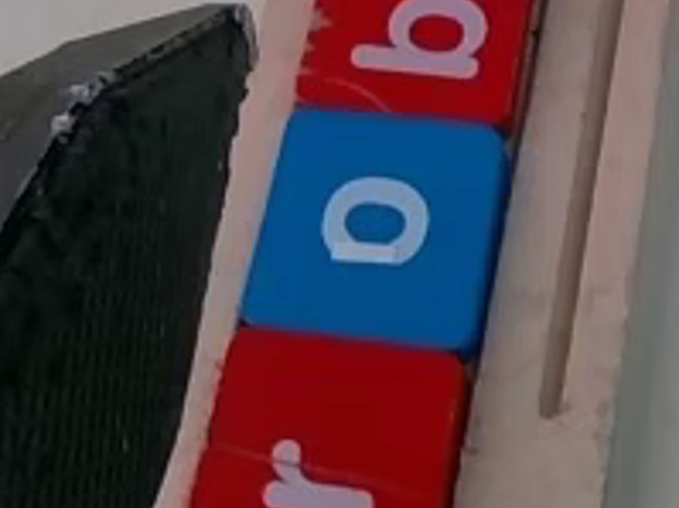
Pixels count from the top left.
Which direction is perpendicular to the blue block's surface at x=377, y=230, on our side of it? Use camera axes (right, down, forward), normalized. (-0.19, -0.29, -0.94)
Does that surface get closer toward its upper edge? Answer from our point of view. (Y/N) N
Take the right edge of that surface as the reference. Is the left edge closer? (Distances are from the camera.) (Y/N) N
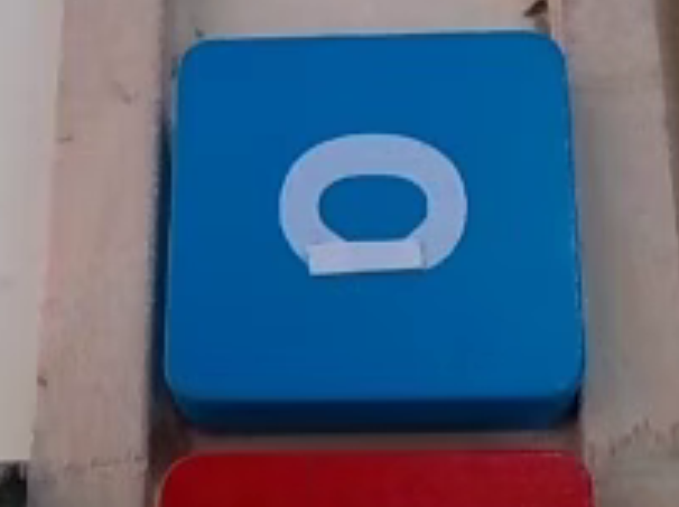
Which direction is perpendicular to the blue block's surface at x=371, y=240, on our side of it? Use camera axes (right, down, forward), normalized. (-0.03, -0.42, -0.91)
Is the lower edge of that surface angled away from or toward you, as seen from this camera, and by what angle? 25° toward.
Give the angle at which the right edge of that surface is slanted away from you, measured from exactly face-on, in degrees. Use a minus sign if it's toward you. 0
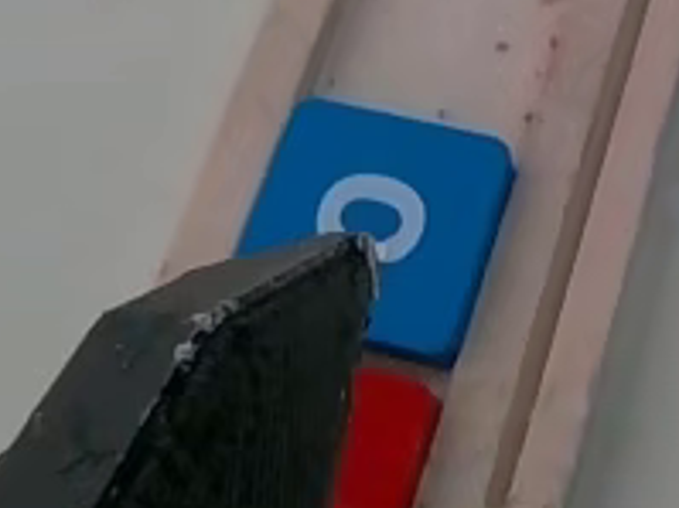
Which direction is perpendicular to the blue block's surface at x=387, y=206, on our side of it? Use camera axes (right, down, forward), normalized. (-0.20, -0.35, -0.92)
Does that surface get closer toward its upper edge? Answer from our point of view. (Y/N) N
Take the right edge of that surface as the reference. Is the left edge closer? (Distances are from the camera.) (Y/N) N
